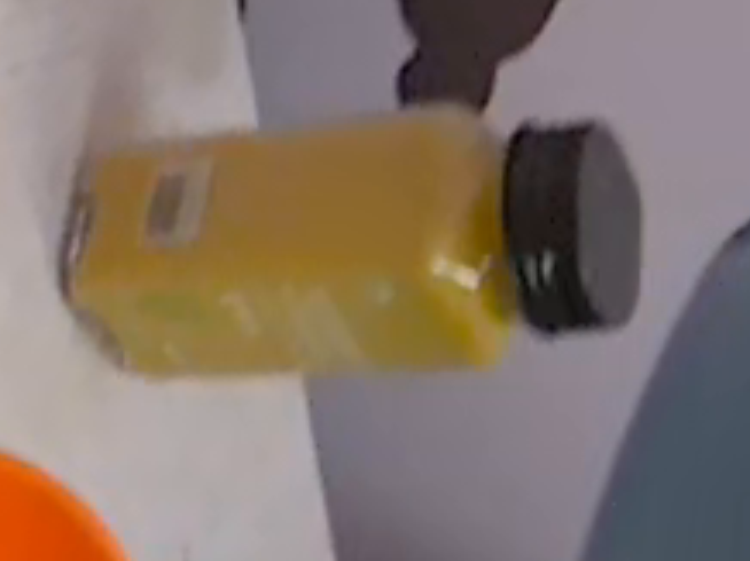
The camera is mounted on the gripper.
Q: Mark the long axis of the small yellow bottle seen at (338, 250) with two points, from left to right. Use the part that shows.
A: (65, 263) and (641, 235)
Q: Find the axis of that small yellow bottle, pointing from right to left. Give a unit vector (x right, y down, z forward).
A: [-0.94, 0.04, 0.35]
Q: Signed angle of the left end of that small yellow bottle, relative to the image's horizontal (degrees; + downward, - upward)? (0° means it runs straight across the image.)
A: 3
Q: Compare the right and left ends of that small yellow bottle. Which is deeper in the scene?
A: left
